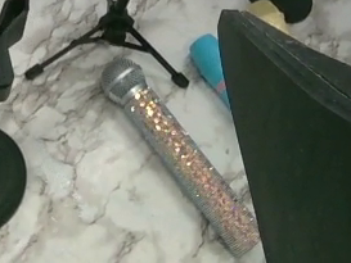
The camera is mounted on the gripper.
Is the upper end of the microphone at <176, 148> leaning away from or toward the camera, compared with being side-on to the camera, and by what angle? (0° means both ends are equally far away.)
2° away.

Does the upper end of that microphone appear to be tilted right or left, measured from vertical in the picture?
Left.

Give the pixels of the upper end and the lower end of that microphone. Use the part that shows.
<111, 62> and <252, 247>

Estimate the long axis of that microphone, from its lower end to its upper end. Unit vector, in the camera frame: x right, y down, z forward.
x=-0.62, y=-0.78, z=0.06

